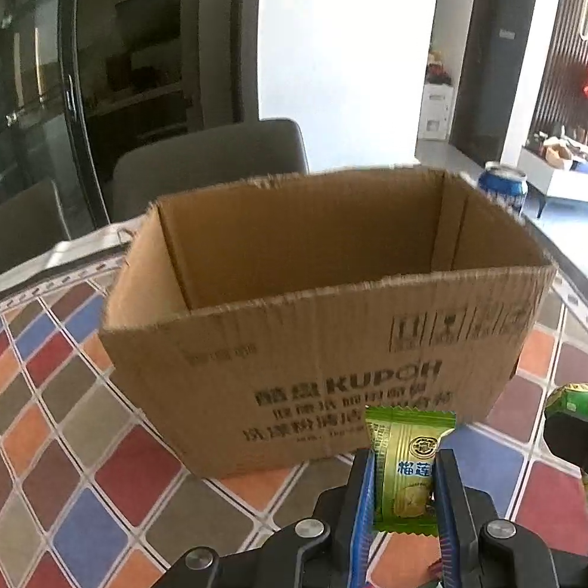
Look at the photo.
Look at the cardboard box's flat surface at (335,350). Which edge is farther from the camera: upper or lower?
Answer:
lower
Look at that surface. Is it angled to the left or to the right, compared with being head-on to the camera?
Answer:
right
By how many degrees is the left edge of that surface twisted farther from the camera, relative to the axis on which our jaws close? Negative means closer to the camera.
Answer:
-17
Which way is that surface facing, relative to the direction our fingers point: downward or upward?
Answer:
down
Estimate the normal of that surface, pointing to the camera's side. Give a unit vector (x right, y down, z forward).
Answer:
(0.10, 0.61, -0.78)
